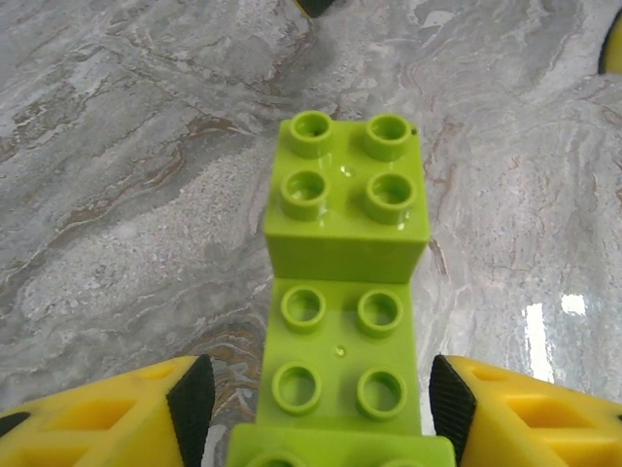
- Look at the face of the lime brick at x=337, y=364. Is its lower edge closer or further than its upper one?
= Closer.
